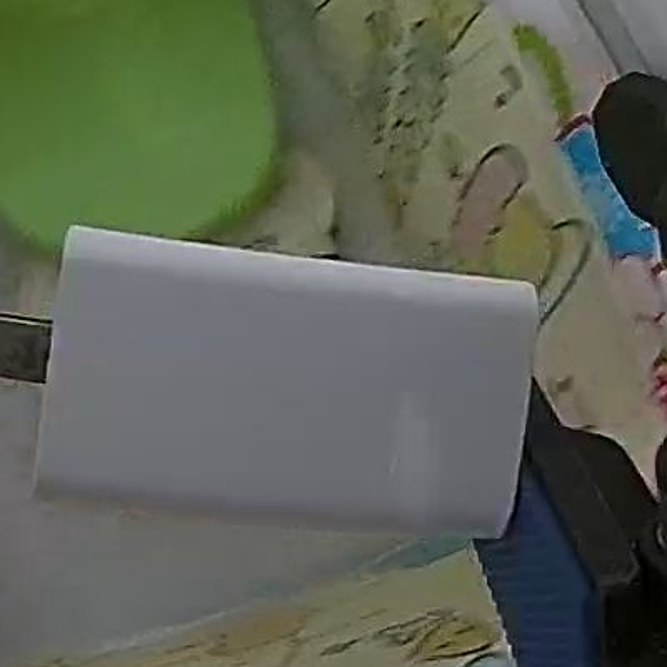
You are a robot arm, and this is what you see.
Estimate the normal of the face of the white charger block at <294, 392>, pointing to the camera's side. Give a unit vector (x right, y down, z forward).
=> x=0.19, y=0.03, z=-0.98
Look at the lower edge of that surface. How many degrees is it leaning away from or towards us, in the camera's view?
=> away from us by 5 degrees
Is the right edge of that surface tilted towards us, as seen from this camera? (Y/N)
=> N
